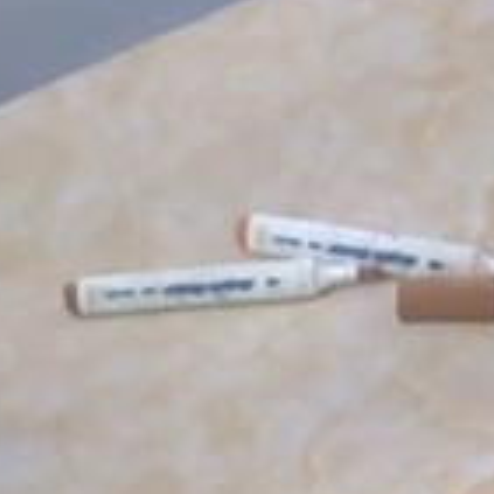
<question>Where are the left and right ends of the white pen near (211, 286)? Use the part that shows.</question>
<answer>(64, 298) and (366, 273)</answer>
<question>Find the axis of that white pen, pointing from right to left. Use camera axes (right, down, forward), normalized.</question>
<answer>(-0.94, 0.05, 0.35)</answer>
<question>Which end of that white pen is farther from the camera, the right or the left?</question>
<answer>left</answer>
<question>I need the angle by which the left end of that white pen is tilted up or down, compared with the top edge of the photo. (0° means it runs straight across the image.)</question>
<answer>5 deg down</answer>
